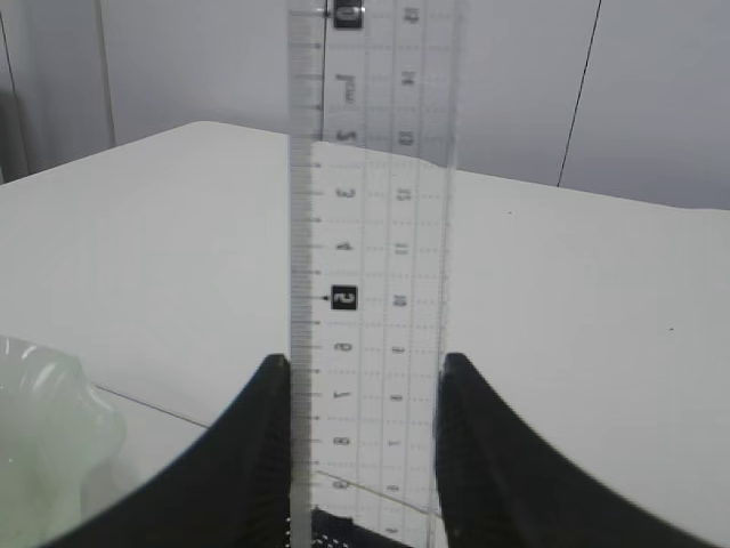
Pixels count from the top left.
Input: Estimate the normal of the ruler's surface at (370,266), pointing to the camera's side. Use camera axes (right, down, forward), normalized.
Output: [0.02, 0.28, -0.96]
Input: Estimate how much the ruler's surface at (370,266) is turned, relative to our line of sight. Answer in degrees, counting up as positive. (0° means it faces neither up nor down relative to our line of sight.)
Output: -16
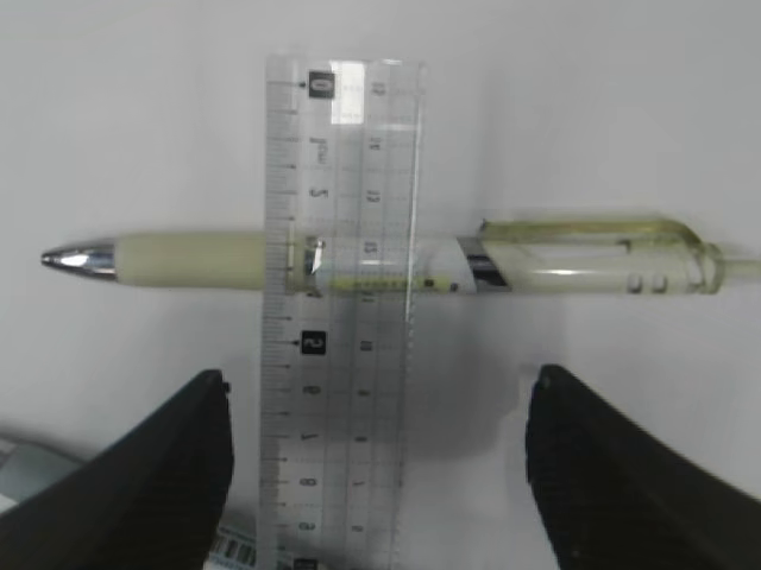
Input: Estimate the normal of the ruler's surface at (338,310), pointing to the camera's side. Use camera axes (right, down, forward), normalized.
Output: [0.05, 0.17, -0.98]
